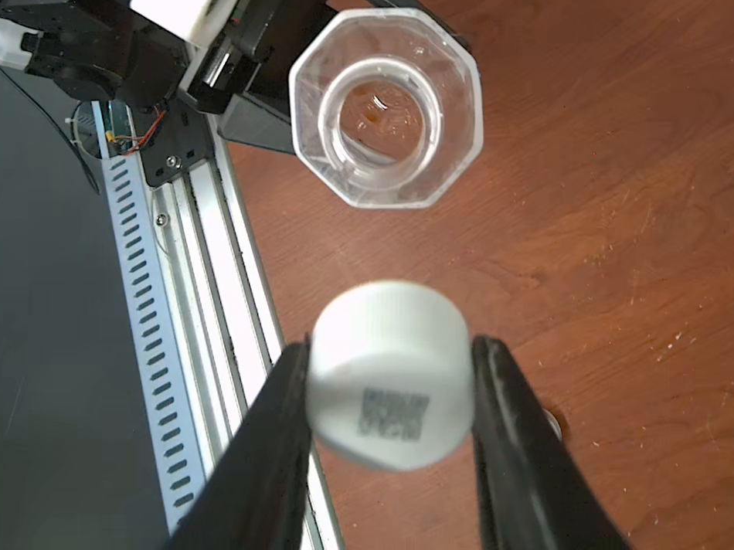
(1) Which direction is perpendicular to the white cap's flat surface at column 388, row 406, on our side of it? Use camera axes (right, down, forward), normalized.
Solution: x=-0.05, y=0.49, z=-0.87
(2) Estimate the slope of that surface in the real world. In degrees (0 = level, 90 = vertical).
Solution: 32°.
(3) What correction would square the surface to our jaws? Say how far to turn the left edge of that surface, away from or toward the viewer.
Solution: Turn it away from the viewer by 1°.
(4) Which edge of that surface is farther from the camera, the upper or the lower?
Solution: The lower edge.
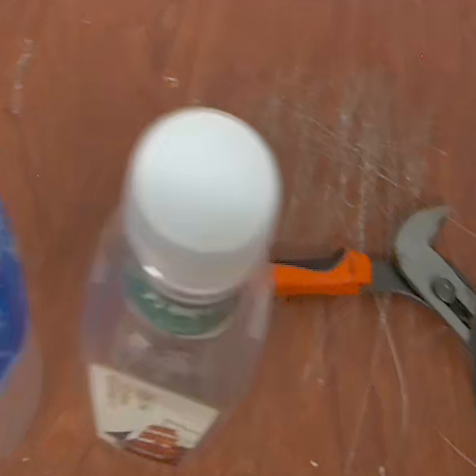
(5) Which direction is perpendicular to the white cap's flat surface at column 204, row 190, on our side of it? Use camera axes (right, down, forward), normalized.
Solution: x=0.18, y=-0.34, z=-0.92
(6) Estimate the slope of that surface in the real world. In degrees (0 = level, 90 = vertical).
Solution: 2°.
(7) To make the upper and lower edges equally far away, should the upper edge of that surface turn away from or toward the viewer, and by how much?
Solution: Turn it toward the viewer by 24°.
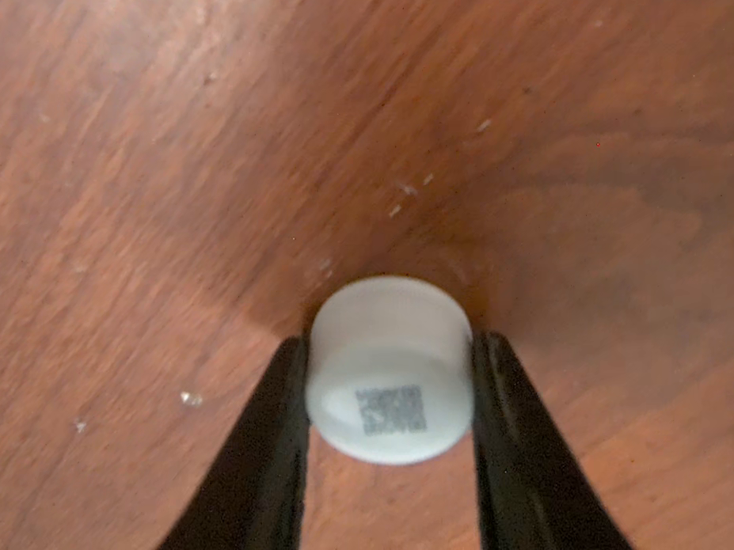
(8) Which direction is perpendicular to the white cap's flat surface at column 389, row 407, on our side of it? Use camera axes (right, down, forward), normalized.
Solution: x=-0.03, y=0.62, z=-0.79
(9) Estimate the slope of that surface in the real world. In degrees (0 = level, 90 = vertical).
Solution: 7°.
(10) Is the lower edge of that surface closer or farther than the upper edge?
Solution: Farther.
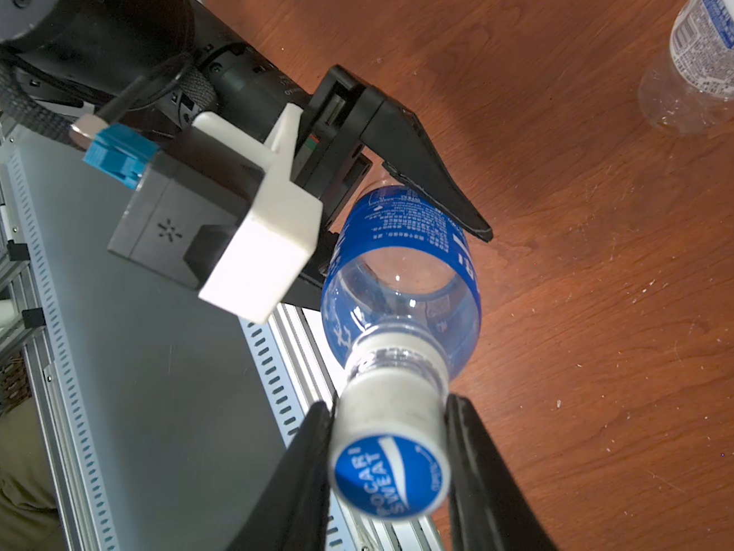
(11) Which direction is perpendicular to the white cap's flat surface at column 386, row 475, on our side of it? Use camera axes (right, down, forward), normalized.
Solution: x=-0.13, y=0.40, z=-0.91
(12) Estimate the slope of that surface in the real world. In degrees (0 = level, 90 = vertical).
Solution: 24°.
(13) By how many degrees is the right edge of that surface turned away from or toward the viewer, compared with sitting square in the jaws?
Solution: Toward the viewer by 3°.
